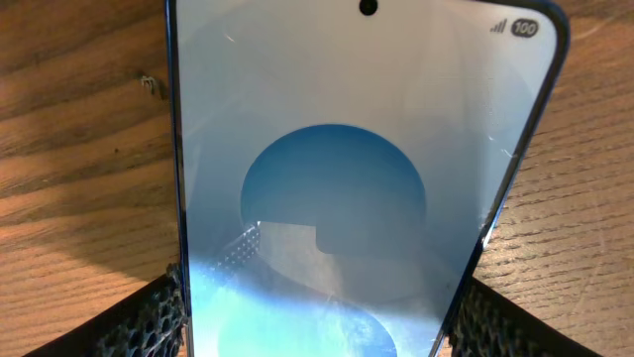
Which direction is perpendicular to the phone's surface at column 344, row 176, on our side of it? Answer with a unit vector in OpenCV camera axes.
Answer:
(-0.04, 0.37, -0.93)
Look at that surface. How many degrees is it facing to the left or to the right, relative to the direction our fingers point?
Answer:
2° to the left
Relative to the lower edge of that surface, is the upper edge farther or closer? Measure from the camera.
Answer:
closer
